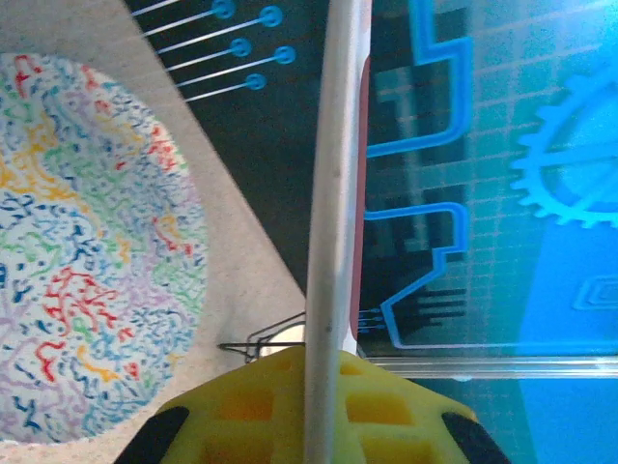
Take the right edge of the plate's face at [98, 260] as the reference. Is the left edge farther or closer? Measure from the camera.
Closer
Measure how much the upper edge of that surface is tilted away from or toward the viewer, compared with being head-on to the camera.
Away by 6 degrees
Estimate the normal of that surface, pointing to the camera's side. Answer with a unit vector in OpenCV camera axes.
[0.95, -0.11, -0.29]
